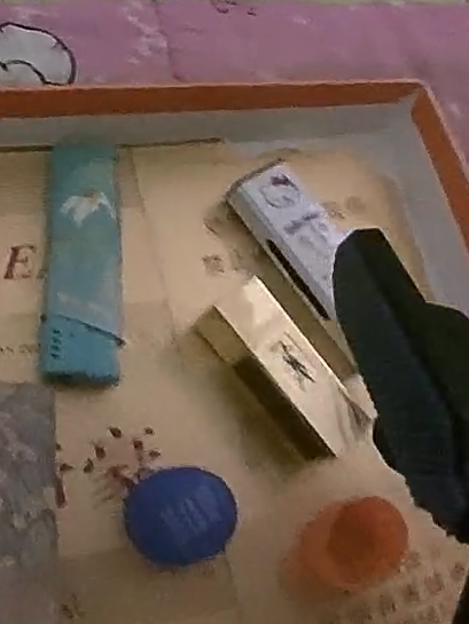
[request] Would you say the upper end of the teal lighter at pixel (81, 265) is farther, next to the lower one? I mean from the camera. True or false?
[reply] True.
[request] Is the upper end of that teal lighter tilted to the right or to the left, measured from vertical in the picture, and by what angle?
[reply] Right by 1°.
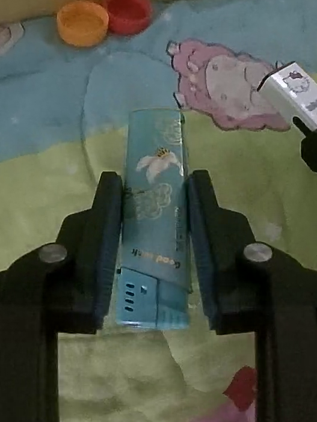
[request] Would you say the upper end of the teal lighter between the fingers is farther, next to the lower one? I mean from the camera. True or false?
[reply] True.
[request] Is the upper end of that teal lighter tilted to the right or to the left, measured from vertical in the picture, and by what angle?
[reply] Left by 1°.
